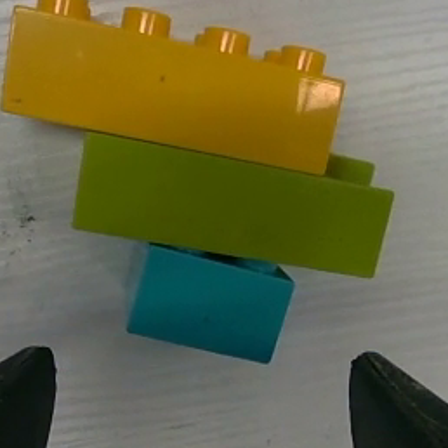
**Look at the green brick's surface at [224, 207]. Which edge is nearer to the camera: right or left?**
Left.

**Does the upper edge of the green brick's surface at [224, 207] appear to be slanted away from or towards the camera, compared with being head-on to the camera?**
Towards.

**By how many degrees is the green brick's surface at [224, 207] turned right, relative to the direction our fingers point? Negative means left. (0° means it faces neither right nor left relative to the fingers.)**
12

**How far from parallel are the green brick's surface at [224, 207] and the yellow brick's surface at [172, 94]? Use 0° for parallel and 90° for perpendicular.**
2°.

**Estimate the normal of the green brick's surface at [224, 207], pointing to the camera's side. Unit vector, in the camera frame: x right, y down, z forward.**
[0.17, 0.21, -0.96]

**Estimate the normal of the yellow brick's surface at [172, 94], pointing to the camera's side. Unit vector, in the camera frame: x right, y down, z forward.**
[0.21, 0.18, -0.96]

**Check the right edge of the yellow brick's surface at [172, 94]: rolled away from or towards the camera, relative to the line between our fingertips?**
Away.

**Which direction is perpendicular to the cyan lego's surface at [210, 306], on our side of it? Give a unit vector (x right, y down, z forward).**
[0.12, 0.23, -0.97]

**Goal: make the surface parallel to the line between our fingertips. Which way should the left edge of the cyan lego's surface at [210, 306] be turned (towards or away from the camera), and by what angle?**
Turn it 7° away from the camera.

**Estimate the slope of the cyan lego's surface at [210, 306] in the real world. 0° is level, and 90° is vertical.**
4°.

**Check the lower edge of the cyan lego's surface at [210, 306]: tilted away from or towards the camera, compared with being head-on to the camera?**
Away.

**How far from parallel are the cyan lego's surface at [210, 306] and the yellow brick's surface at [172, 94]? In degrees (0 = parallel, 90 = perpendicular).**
6°.

